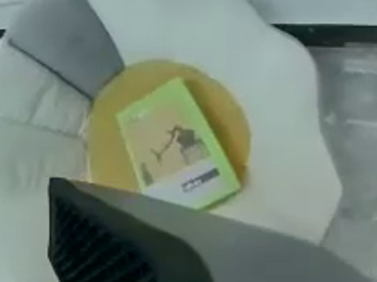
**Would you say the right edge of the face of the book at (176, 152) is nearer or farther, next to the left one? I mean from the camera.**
nearer

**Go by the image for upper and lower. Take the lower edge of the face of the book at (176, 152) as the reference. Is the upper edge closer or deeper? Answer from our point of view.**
deeper

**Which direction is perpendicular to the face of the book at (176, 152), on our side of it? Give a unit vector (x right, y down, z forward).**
[-0.25, -0.21, -0.95]

